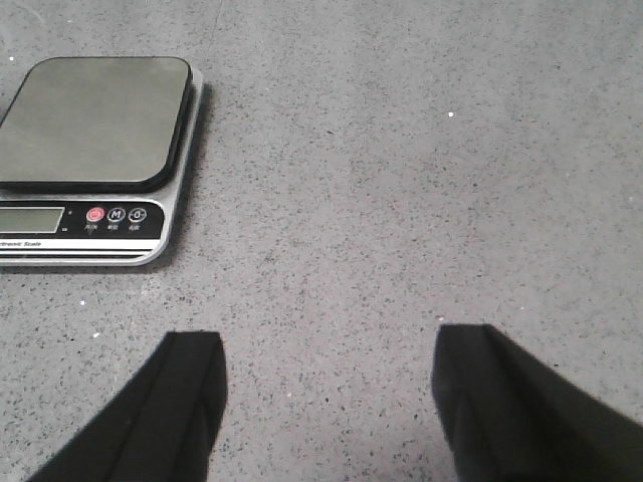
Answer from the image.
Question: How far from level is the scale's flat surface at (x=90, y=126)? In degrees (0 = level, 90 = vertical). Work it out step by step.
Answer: Normal (right, down, forward): [-0.01, -0.55, -0.83]
Up: [-0.01, -0.57, -0.82]
Result: 1°

